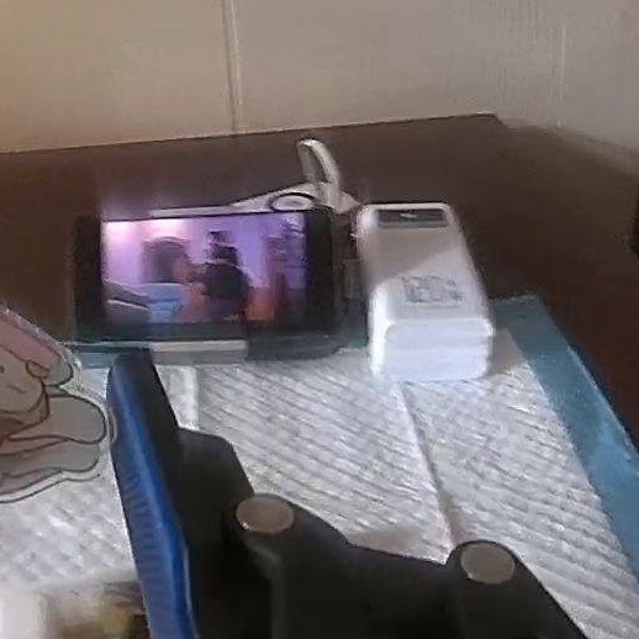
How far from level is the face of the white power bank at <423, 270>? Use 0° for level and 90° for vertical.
1°
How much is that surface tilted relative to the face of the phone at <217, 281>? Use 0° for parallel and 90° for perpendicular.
56°
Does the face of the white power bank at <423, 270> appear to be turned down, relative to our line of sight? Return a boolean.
False
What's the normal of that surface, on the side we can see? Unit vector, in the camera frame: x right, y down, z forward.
[0.01, -0.83, -0.55]
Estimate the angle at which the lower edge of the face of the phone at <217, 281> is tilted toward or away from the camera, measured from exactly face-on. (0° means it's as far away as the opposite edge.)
Toward by 3°
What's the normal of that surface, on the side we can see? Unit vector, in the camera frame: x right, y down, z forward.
[0.06, -0.01, -1.00]
